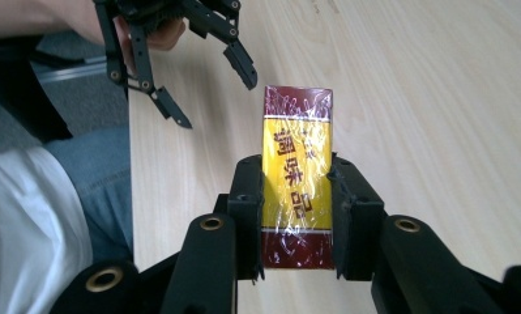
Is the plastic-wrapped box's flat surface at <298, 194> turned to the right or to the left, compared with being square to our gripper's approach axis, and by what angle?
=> 1° to the right.
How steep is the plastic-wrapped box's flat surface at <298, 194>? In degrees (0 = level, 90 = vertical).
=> 12°.
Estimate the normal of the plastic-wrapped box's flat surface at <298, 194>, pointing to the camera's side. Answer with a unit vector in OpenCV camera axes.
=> [0.00, -0.23, -0.97]
